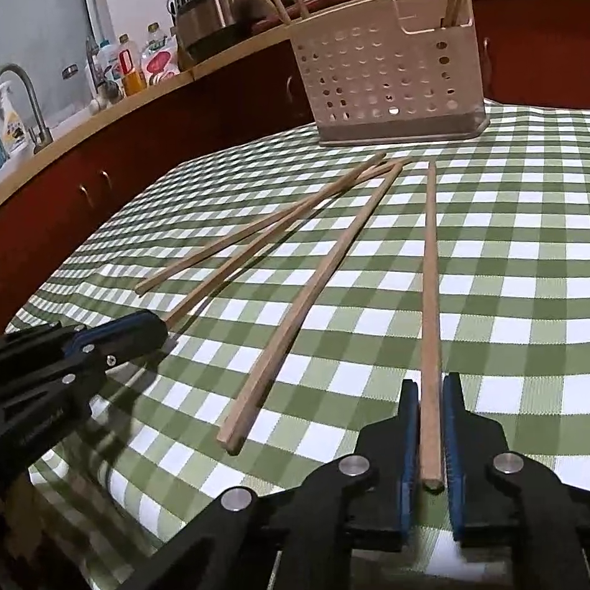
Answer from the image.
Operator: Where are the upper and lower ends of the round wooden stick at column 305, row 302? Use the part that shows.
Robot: column 401, row 161 and column 222, row 449
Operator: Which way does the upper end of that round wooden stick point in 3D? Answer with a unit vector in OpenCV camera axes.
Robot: (0.45, -0.66, 0.60)
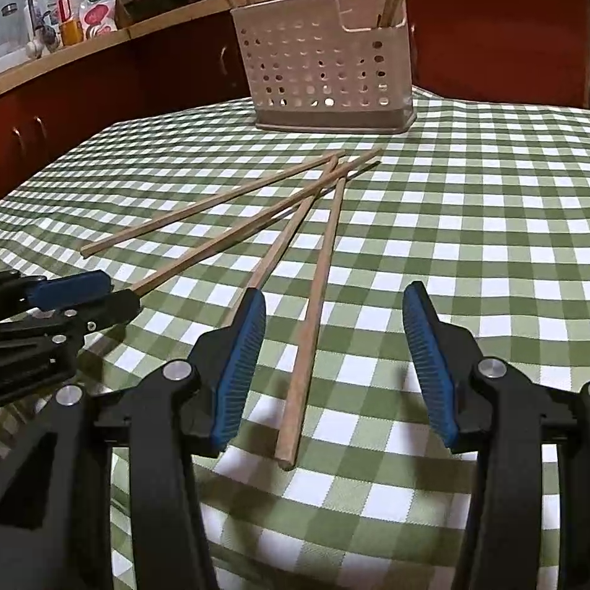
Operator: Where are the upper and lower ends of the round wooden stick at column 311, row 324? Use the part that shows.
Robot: column 341, row 176 and column 281, row 468
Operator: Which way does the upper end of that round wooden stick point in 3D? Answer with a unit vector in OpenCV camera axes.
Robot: (0.19, -0.71, 0.68)
